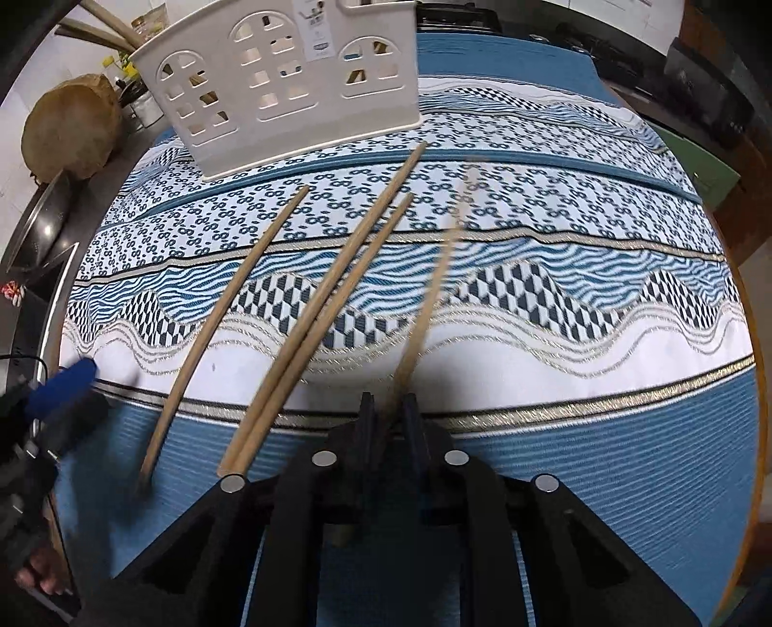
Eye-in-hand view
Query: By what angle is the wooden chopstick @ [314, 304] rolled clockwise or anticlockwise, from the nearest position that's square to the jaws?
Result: 31 deg clockwise.
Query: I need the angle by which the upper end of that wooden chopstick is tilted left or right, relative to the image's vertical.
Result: 32 deg right.
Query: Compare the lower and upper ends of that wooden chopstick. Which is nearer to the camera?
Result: Lower.
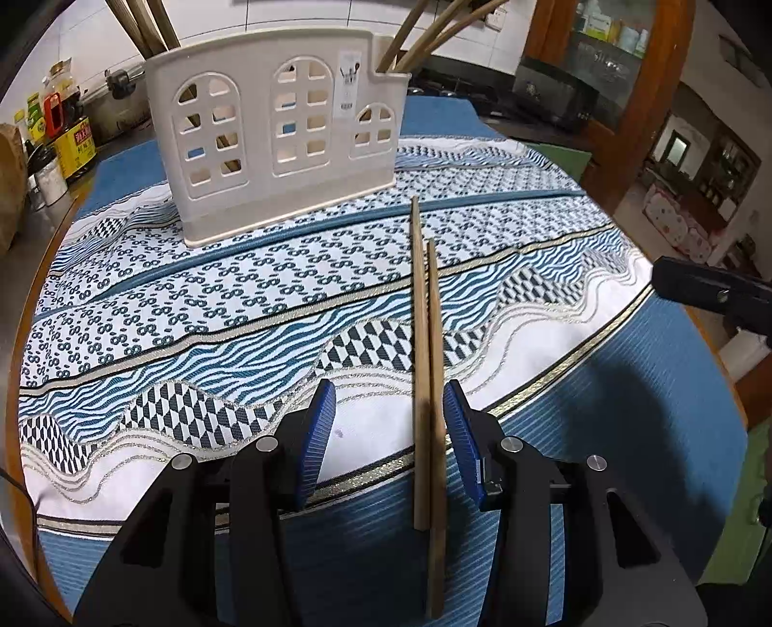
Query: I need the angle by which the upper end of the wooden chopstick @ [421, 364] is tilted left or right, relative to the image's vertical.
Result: 1 deg left.
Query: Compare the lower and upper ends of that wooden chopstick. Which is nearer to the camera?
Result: Lower.
